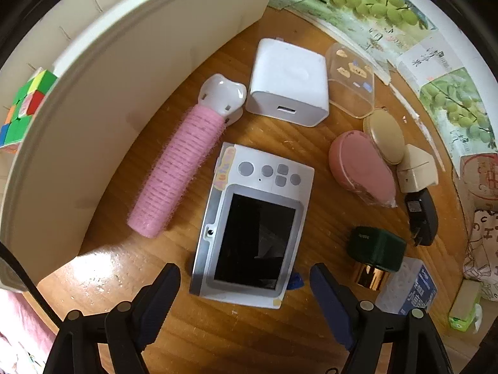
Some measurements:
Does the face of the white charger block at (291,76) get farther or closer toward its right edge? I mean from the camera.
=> Farther.
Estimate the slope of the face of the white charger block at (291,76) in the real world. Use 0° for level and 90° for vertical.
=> 2 degrees.
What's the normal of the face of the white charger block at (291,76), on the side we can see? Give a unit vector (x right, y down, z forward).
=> (0.14, -0.07, -0.99)
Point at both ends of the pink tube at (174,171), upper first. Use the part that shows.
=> (215,111) and (140,234)
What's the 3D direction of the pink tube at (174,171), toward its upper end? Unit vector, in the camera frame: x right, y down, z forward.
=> (0.52, -0.84, 0.12)
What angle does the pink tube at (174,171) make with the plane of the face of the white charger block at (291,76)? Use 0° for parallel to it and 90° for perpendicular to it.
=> 0 degrees.
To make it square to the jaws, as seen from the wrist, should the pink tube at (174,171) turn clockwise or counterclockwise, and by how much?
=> Turn it CCW by 32 degrees.
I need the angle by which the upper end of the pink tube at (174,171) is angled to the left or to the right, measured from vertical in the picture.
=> Right by 32 degrees.
